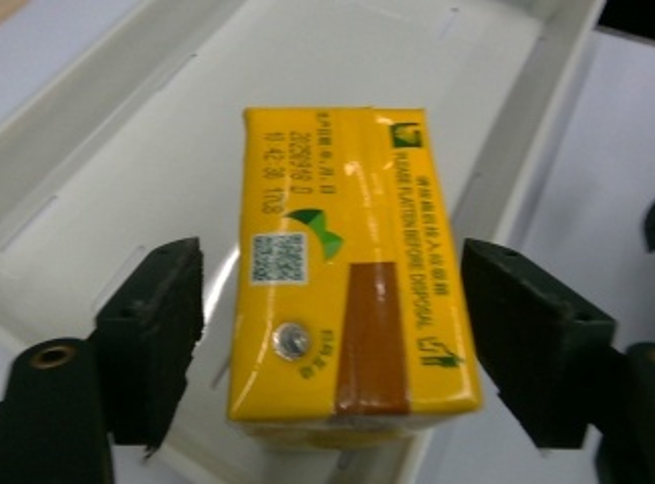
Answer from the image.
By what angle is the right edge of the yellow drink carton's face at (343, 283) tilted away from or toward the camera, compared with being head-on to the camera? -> 6° away from the camera
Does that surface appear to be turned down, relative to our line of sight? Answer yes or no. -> No
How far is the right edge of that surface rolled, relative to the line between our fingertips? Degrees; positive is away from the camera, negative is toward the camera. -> 0
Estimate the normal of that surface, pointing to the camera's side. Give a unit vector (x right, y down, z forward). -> x=0.07, y=-0.47, z=-0.88
